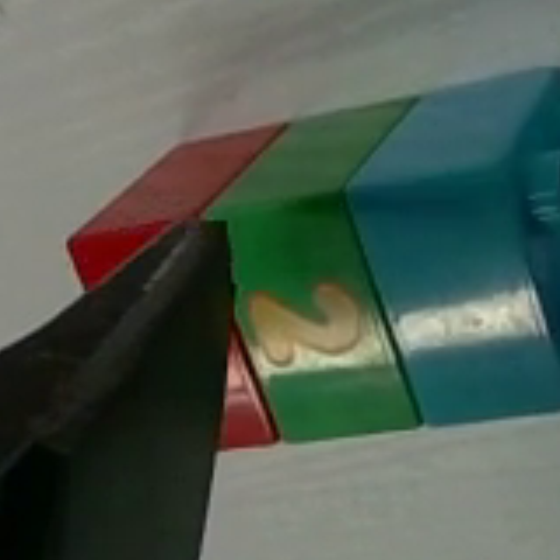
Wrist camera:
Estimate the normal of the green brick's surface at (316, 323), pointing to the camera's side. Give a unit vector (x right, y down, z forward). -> x=-0.36, y=0.44, z=-0.82
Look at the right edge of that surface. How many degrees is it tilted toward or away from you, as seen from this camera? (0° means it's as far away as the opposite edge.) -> 22° toward me
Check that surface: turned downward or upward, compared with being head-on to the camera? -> downward
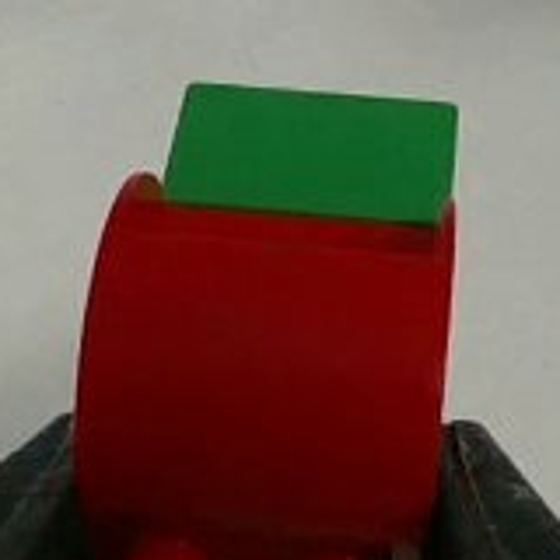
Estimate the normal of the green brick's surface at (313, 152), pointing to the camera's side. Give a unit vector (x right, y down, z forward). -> x=-0.03, y=-0.66, z=-0.75
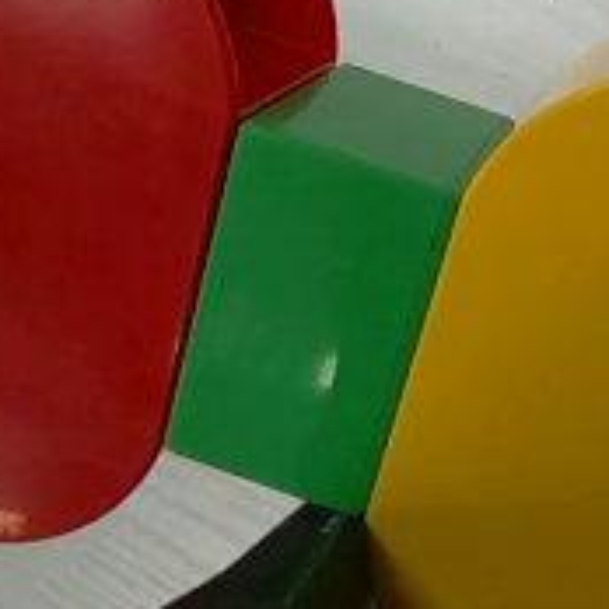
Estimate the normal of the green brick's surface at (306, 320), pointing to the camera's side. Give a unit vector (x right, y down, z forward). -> x=-0.27, y=0.30, z=-0.92
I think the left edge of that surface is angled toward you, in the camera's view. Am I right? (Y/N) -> N
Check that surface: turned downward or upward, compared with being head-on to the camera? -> downward
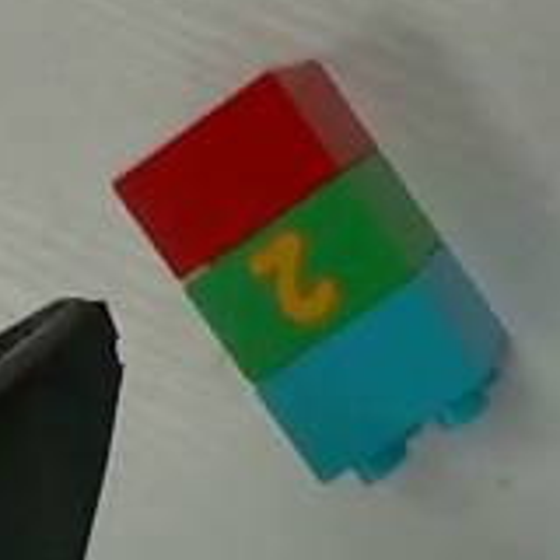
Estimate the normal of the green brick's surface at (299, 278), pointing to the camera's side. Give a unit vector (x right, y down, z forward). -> x=-0.25, y=0.19, z=-0.95
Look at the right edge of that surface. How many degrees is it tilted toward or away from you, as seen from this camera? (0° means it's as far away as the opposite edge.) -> 14° toward me
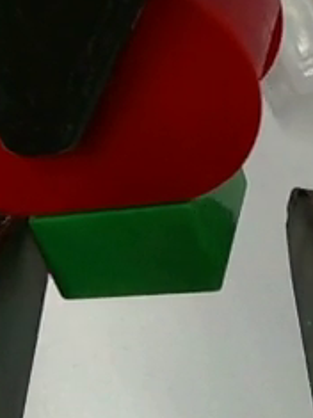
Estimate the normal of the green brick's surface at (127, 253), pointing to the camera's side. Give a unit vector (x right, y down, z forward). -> x=-0.16, y=0.63, z=-0.76
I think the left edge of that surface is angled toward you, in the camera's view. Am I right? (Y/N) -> N
